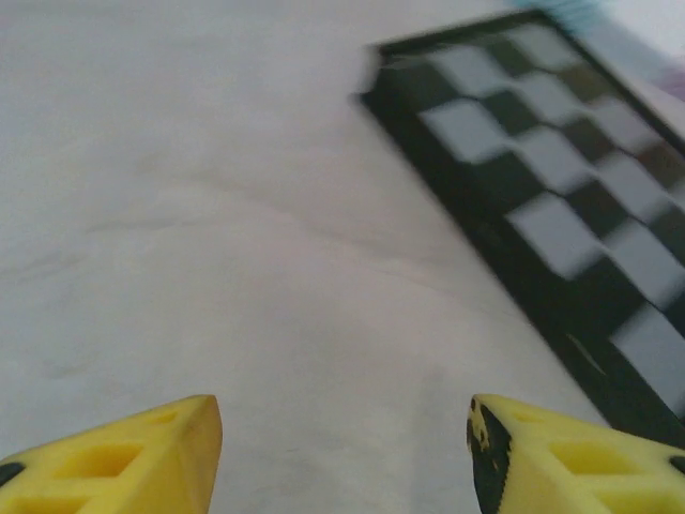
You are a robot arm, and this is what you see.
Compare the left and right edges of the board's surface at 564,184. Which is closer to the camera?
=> the left edge
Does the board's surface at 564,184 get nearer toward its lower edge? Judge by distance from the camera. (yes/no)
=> yes
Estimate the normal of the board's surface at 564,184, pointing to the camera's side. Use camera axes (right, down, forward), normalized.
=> (0.23, -0.44, -0.87)
